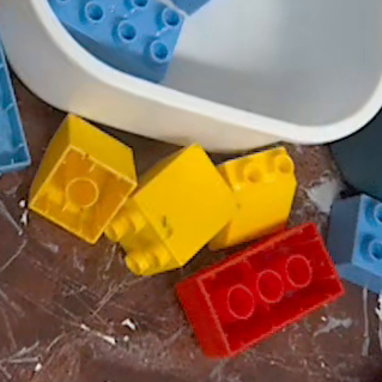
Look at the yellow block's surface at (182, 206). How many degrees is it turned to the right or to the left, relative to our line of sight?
right by 32°
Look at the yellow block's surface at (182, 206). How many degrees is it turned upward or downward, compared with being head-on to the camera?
up by 12°
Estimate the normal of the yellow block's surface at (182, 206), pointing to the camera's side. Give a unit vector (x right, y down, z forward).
(0.54, -0.20, -0.82)
